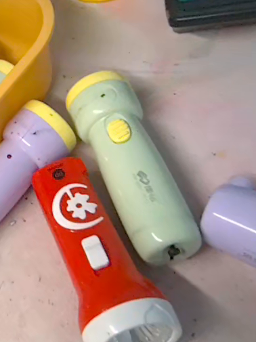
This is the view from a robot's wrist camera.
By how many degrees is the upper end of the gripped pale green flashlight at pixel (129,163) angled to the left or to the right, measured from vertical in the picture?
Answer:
25 deg left
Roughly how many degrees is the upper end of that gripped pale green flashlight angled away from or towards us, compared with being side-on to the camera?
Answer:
27 deg away
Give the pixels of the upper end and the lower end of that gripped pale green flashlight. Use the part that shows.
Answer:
(87,75) and (175,260)
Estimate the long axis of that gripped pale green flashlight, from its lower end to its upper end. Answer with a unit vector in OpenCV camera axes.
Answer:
x=-0.36, y=-0.83, z=0.43
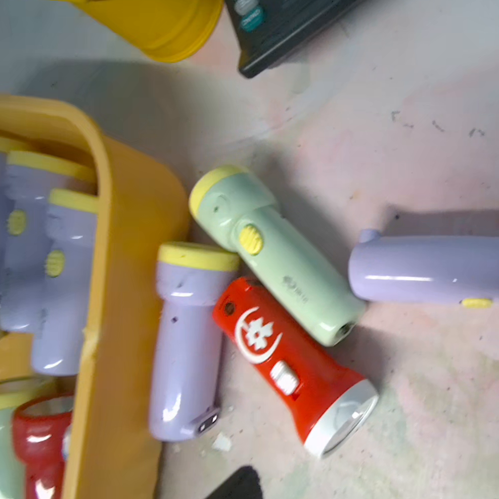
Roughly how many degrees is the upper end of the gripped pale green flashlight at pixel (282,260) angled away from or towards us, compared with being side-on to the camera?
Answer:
26 deg away
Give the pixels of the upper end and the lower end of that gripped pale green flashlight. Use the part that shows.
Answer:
(206,174) and (347,333)
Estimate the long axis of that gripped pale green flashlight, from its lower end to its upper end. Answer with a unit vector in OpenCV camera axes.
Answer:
x=-0.57, y=-0.67, z=0.47
